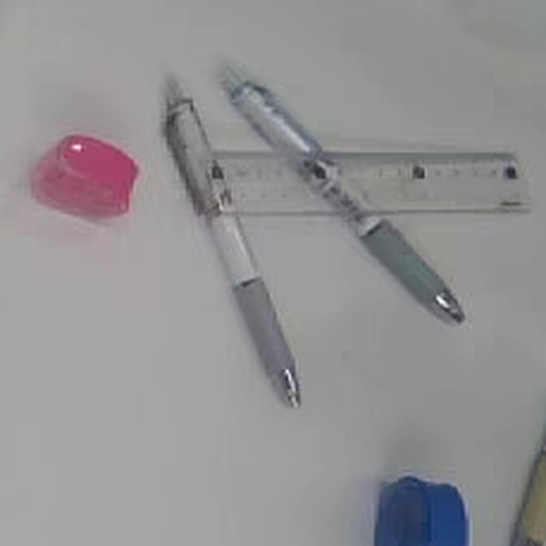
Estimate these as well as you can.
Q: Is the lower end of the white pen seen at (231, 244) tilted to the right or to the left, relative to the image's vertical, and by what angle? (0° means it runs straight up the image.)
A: Right by 22 deg
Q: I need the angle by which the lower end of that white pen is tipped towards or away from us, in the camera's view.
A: Towards by 7 deg
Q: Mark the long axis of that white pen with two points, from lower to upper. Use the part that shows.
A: (296, 406) and (165, 83)
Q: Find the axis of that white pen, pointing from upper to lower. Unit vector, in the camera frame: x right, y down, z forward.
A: (0.37, 0.92, -0.09)
